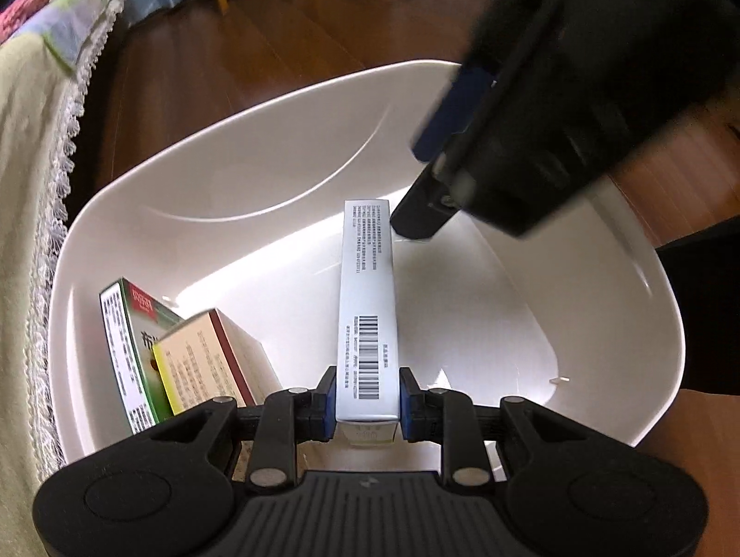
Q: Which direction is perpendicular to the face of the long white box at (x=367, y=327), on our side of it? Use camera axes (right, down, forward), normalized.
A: x=-0.04, y=-0.54, z=-0.84
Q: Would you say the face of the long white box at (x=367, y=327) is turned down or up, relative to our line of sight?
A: Up
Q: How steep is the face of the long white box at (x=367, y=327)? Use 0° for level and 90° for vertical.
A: 9°
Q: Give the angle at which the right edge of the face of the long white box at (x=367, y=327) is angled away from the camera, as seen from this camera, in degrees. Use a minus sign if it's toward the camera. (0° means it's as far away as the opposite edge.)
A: -3
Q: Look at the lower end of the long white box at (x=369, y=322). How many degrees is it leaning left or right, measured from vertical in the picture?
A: 0°
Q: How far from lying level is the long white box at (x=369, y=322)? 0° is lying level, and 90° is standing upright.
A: 9°
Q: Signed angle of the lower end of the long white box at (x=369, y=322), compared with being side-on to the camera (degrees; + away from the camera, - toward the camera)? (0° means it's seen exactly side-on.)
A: -29
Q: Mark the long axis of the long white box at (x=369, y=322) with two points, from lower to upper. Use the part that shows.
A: (x=369, y=444) and (x=370, y=199)
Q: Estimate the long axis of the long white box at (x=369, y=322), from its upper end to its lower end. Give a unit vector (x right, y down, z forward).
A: x=0.00, y=0.84, z=-0.54
